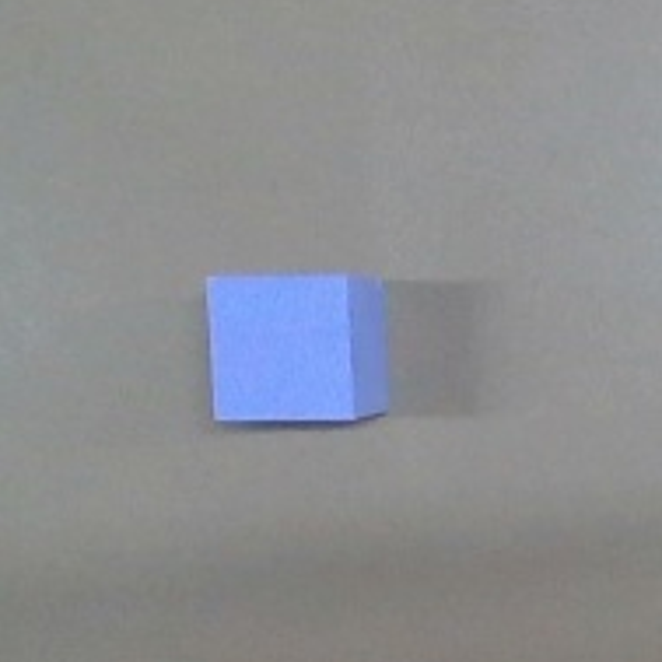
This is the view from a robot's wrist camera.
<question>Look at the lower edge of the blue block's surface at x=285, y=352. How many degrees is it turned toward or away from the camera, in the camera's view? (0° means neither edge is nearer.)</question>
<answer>0 degrees</answer>
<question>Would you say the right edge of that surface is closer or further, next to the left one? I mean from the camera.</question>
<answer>Closer</answer>
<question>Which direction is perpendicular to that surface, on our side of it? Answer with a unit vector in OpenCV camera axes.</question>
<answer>[-0.28, -0.02, -0.96]</answer>
